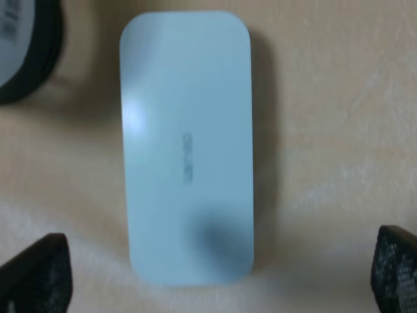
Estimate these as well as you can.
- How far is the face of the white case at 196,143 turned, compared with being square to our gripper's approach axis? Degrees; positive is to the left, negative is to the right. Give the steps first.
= Normal (right, down, forward): (-0.01, 0.12, -0.99)
Fingers: (-0.01, -0.38, 0.93)
Result: 1
